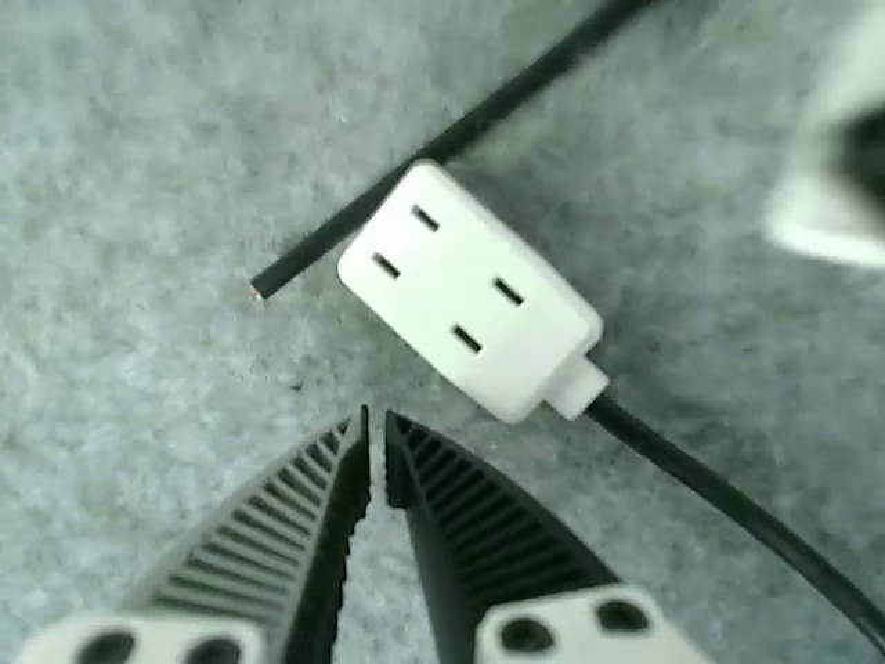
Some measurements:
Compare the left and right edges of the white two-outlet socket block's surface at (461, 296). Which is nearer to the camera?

Right

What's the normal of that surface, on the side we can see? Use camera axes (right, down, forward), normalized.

x=-0.25, y=0.07, z=-0.97

